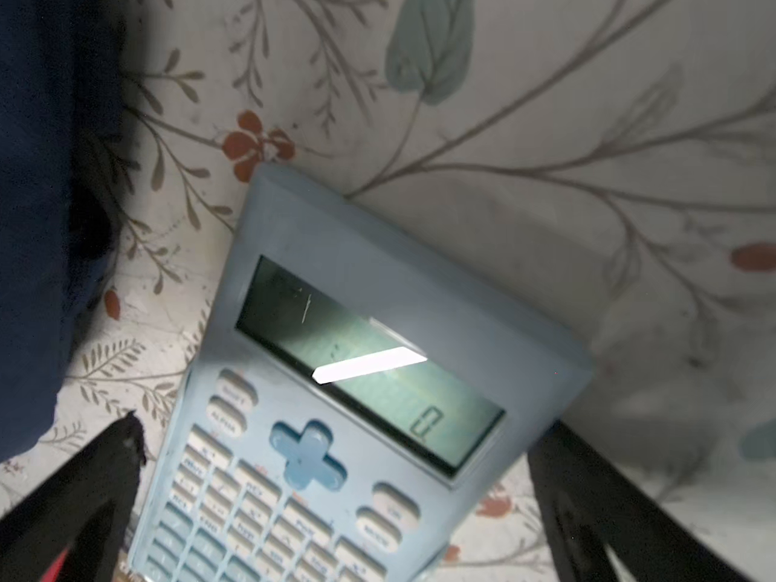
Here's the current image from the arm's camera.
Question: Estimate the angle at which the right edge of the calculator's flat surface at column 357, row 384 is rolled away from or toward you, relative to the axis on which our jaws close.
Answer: Toward me by 20°

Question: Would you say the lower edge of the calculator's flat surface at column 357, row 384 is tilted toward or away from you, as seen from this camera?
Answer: Away from me

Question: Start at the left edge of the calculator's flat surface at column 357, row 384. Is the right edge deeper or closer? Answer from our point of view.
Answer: Closer

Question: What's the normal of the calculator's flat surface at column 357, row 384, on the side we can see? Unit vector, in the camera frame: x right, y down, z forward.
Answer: x=-0.22, y=0.42, z=-0.88

